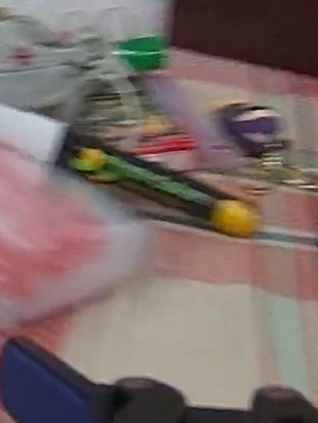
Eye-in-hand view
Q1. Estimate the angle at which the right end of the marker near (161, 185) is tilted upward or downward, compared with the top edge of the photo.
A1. Downward by 23°

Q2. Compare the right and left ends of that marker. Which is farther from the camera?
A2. The right end

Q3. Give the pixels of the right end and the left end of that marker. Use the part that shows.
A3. (258, 227) and (62, 144)

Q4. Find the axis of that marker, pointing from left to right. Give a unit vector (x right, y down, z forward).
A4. x=0.90, y=0.37, z=0.22

